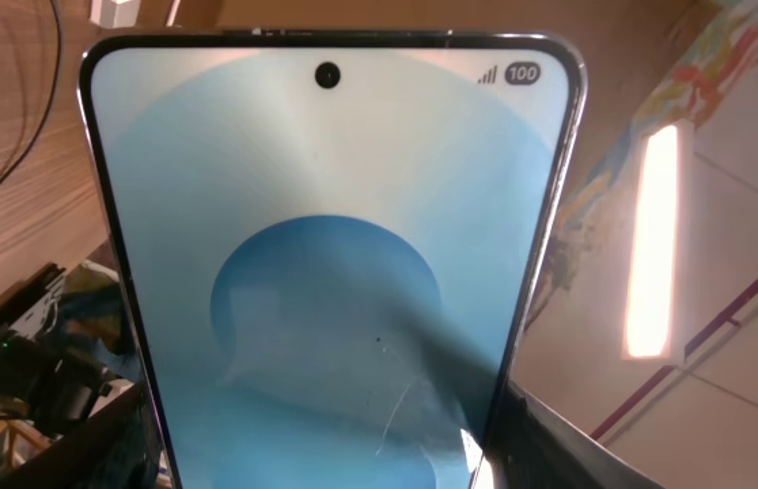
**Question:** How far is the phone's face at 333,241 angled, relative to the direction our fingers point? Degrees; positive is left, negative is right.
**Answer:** 2

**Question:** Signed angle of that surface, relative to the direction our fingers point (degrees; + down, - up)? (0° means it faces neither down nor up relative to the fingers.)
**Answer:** -1

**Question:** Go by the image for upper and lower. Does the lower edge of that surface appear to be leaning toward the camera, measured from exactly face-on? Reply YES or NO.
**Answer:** NO

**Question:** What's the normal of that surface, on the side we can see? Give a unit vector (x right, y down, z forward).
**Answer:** (0.08, 0.42, -0.90)

